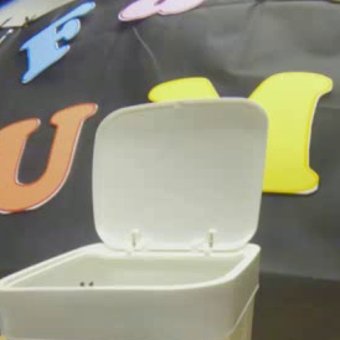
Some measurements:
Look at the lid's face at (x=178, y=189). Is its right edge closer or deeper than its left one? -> Closer
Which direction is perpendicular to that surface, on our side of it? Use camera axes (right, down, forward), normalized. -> x=-0.35, y=-0.04, z=-0.94
